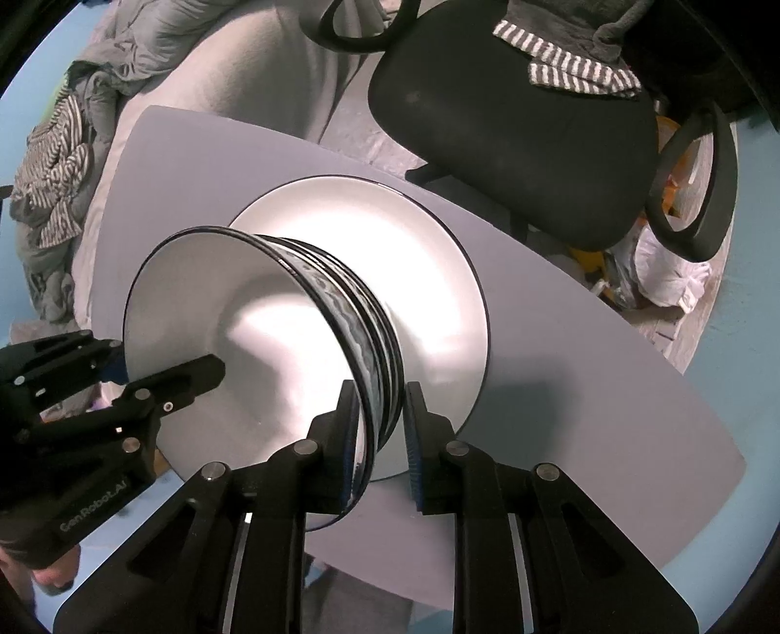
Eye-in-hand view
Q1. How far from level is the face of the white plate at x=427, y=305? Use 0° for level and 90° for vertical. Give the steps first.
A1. Normal (right, down, forward): [-0.15, 0.07, -0.99]
Up: [-0.20, 0.18, -0.96]
Result: 7°

